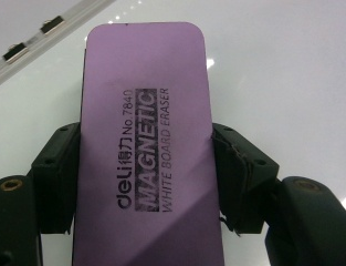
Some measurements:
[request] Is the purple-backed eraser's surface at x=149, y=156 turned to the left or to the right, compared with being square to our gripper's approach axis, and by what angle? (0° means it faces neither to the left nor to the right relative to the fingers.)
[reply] 4° left
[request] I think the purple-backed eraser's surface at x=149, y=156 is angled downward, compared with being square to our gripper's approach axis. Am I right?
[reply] no
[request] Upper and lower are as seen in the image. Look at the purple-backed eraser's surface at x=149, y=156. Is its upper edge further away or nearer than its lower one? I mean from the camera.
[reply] further away
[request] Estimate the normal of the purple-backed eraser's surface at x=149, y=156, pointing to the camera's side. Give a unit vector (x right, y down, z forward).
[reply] [0.15, -0.26, -0.95]
